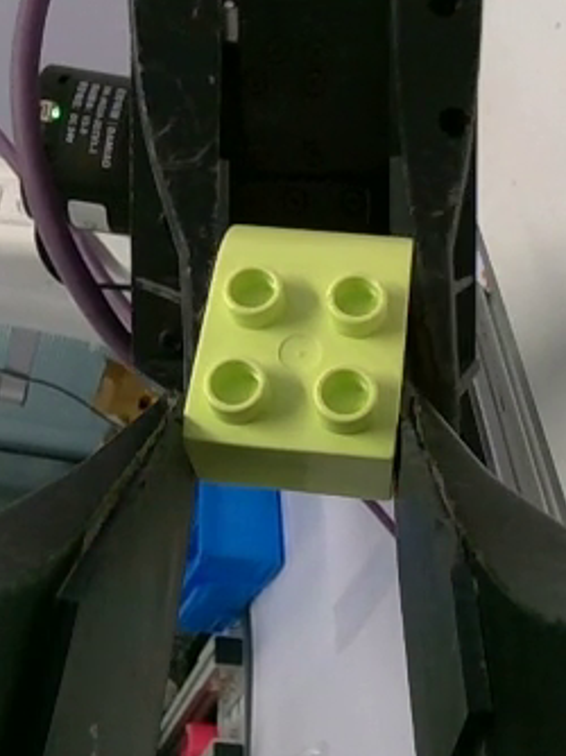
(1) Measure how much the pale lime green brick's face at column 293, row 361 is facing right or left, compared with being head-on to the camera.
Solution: Left by 3 degrees
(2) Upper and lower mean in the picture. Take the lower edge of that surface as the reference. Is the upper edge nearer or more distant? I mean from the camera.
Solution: More distant
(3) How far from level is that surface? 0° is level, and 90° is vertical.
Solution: 68 degrees
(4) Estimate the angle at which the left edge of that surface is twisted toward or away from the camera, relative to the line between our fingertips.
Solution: 0 degrees
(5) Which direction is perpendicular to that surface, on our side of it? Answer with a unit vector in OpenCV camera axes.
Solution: [-0.05, -0.42, -0.90]
